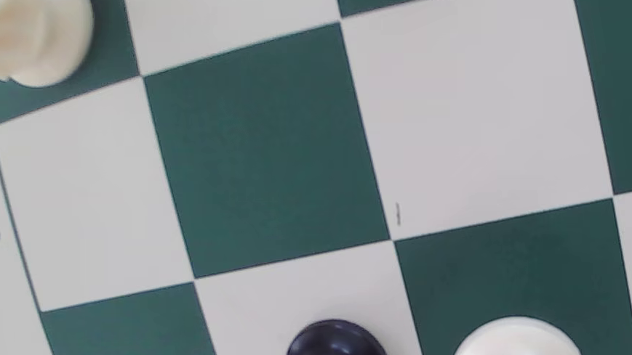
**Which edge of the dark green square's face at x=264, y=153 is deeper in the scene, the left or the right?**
left

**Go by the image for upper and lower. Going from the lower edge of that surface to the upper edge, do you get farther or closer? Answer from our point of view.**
closer

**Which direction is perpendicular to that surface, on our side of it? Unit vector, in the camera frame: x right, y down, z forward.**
[-0.22, 0.19, -0.96]

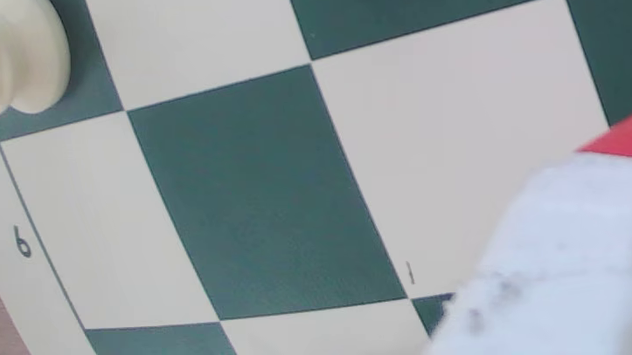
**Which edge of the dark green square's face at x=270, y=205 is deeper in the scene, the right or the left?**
left

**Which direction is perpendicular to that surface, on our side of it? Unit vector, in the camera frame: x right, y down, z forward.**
[-0.40, 0.38, -0.83]

